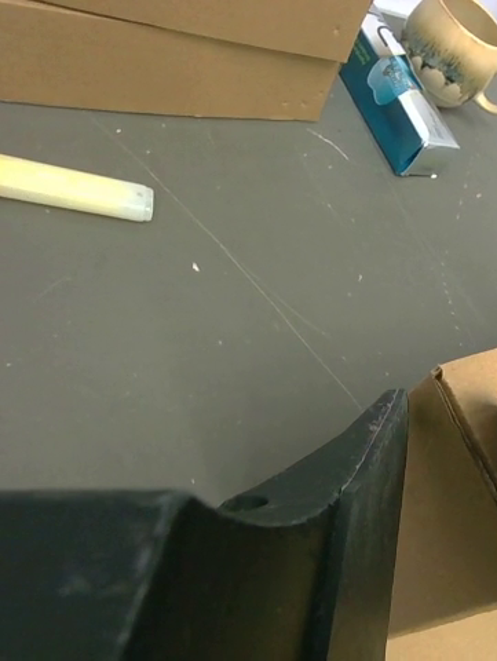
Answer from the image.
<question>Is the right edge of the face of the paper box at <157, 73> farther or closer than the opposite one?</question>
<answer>farther</answer>
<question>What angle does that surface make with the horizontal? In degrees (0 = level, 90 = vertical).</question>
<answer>86°</answer>
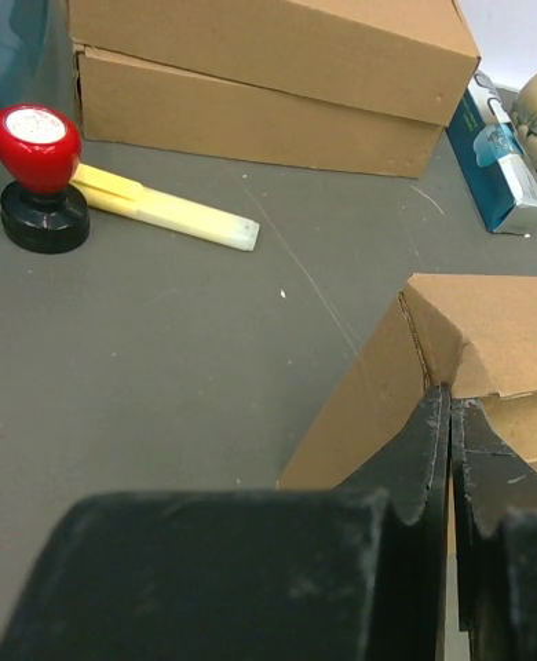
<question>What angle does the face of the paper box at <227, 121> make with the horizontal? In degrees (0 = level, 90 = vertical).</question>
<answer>86°</answer>
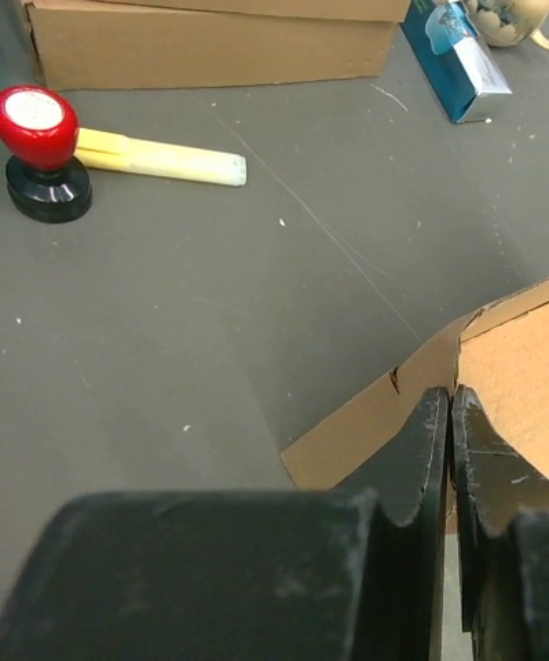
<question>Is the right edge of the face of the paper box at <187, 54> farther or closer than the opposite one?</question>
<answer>farther</answer>
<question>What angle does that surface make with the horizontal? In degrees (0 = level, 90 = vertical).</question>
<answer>86°</answer>
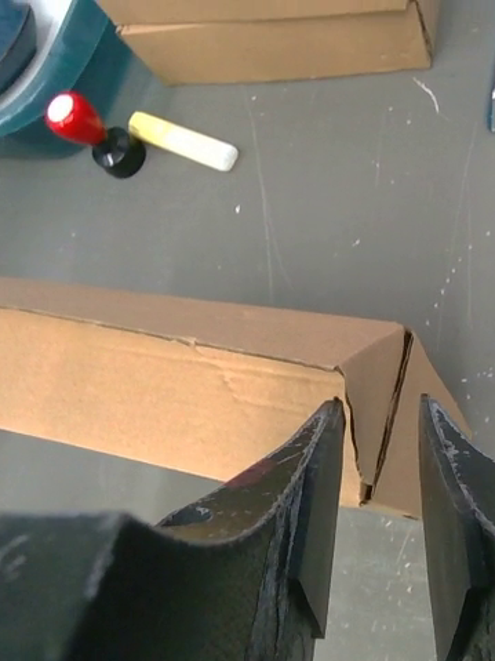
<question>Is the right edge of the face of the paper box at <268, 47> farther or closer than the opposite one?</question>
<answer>closer</answer>
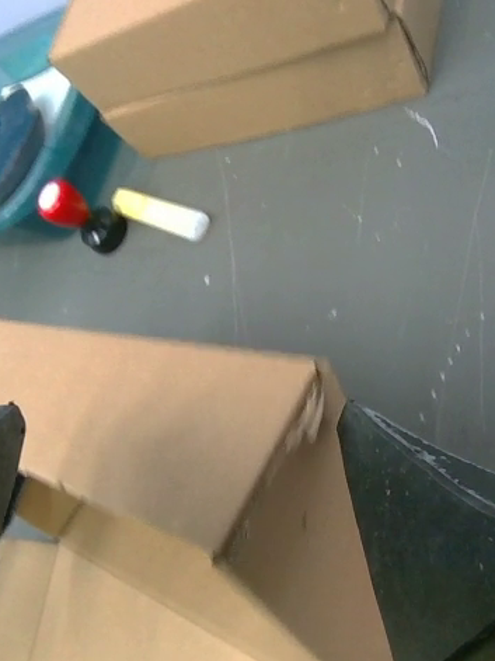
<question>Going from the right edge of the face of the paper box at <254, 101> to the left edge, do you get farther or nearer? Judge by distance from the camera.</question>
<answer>farther</answer>
